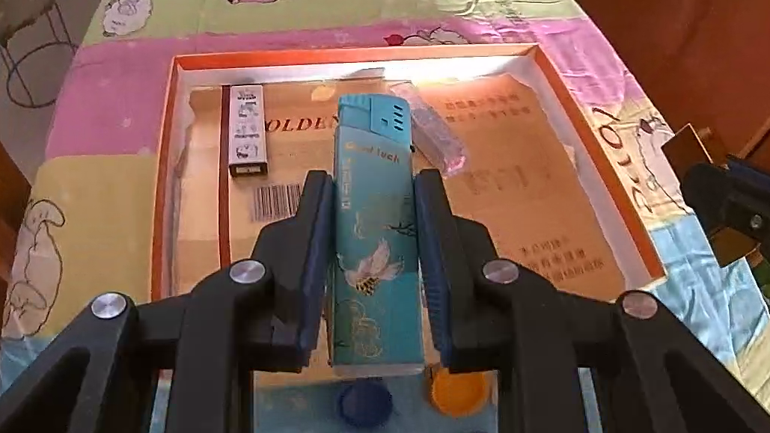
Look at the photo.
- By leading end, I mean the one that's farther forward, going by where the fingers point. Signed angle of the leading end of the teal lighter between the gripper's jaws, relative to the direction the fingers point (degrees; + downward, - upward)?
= -35
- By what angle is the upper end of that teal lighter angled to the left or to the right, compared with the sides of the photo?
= 2 degrees left.
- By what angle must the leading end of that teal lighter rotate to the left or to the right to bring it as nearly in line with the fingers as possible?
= Turn it 2 degrees right.
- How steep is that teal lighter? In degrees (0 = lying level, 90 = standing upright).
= 8 degrees.
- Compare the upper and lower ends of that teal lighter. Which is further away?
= Upper.
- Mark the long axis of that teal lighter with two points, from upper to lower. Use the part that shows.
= (370, 94) and (381, 373)
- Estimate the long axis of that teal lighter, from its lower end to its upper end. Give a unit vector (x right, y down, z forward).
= x=-0.04, y=-0.93, z=0.35
